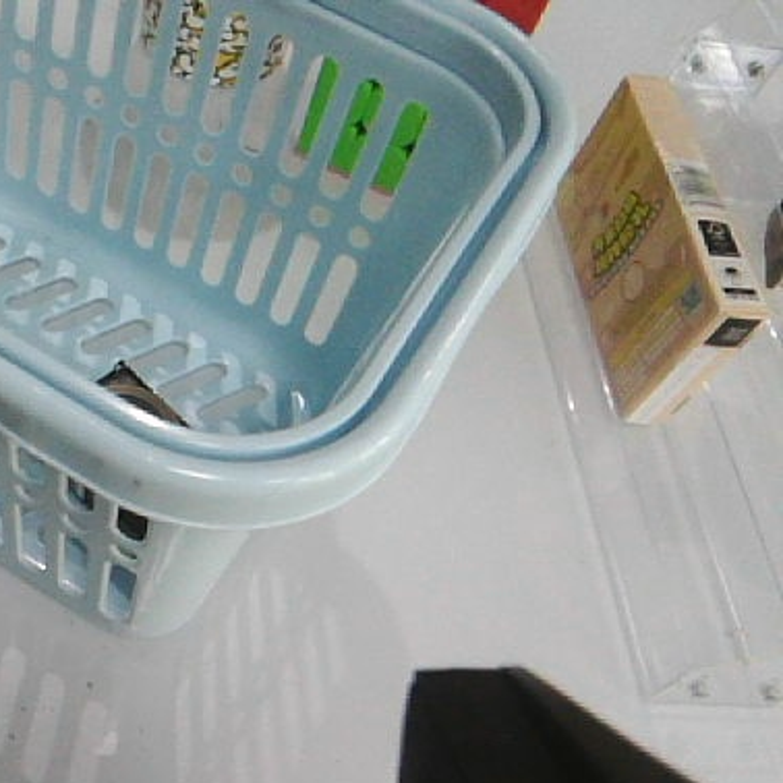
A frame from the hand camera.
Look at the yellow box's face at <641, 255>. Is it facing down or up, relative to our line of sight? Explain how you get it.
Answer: Normal (right, down, forward): x=-0.93, y=-0.08, z=-0.36
Result: up
